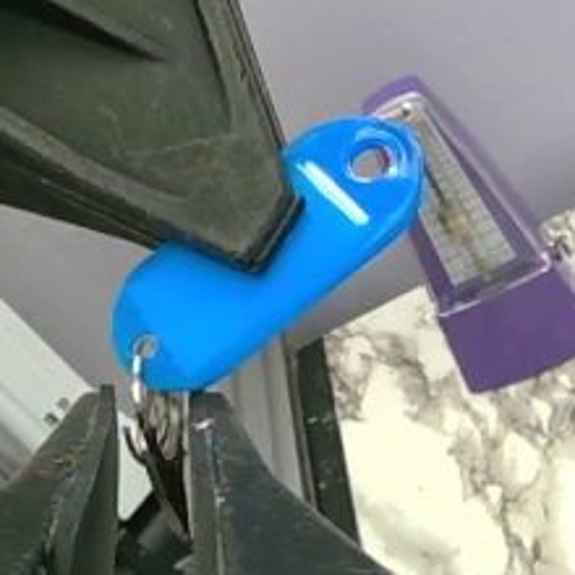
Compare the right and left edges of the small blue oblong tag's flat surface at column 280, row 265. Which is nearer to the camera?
right
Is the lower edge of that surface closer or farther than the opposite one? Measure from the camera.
closer
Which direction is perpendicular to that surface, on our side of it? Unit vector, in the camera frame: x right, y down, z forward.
[-0.21, -0.41, -0.89]
